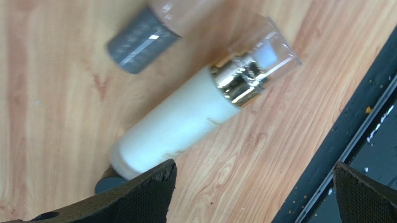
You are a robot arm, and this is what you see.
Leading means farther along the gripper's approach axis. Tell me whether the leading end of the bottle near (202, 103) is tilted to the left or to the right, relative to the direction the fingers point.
Right.
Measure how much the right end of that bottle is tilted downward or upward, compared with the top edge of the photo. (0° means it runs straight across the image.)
38 degrees up.
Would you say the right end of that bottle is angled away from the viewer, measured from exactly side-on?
No.
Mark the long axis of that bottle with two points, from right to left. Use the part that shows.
(285, 39) and (115, 171)
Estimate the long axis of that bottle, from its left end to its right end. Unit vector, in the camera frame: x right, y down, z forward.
(0.74, -0.58, -0.35)
